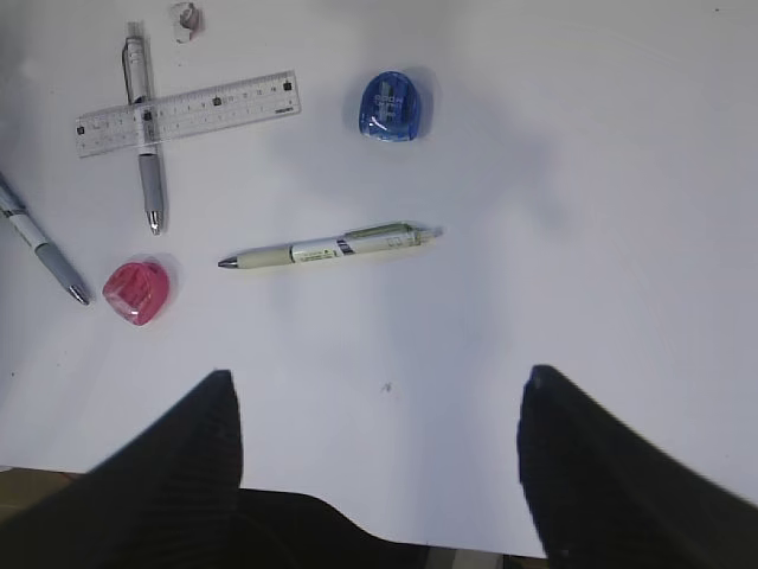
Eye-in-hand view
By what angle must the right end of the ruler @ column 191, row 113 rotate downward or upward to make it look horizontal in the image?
turn it 13 deg downward

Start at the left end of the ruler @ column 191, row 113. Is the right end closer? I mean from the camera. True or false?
true

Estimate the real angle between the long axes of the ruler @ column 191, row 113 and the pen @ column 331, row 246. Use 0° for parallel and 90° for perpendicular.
2 deg

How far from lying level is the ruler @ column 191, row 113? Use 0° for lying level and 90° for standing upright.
2 deg

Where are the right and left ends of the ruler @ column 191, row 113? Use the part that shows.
column 298, row 89 and column 73, row 140

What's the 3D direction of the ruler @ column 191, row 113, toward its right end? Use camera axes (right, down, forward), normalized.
[0.97, -0.15, -0.20]

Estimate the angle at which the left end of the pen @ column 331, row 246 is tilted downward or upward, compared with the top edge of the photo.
10 deg downward

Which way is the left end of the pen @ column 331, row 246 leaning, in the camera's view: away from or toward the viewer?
away from the viewer

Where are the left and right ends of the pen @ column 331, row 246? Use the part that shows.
column 218, row 265 and column 440, row 228

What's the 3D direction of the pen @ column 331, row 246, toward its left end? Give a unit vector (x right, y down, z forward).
[-0.96, 0.15, 0.23]

